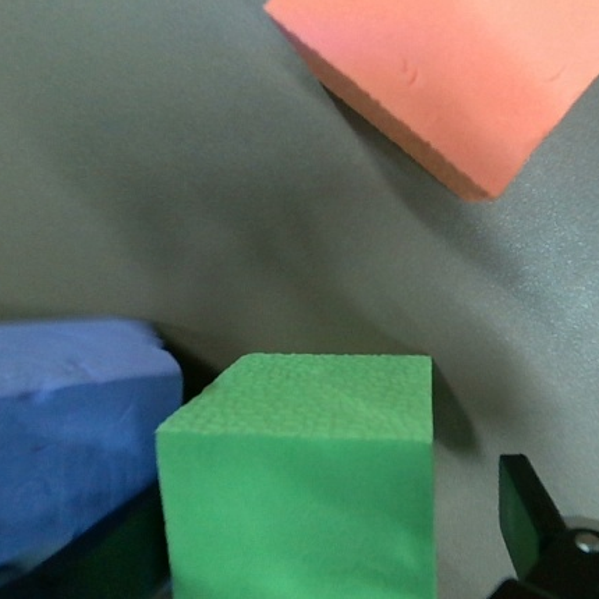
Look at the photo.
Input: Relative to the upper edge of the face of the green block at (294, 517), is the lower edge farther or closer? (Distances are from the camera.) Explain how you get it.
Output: Normal (right, down, forward): (-0.25, 0.19, -0.95)
Result: farther
